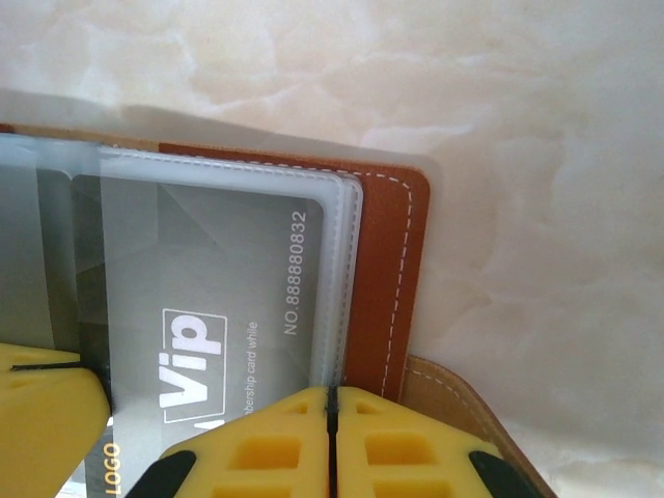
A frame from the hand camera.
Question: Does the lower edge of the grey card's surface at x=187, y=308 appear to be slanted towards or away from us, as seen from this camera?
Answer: Away from us

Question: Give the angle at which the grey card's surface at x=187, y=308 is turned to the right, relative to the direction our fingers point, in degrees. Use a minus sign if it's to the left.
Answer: -8

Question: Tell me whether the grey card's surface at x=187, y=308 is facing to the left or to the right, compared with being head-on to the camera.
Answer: To the left

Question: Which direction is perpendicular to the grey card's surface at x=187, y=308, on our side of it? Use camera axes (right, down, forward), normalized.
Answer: [-0.14, 0.23, -0.96]

